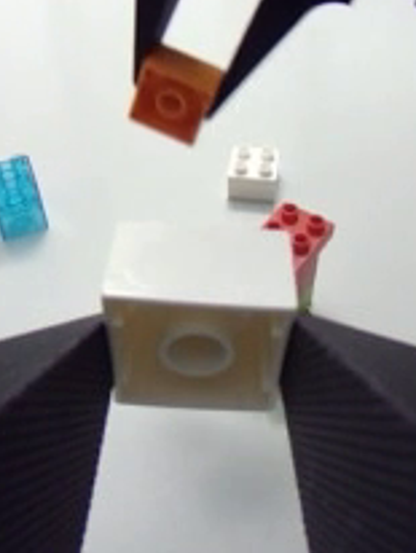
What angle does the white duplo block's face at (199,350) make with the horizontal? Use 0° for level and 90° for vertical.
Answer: 79 degrees
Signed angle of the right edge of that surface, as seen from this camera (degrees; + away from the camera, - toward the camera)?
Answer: -7
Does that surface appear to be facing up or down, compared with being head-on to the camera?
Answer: down
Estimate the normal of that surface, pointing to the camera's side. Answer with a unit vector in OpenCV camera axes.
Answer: x=-0.08, y=0.62, z=-0.78
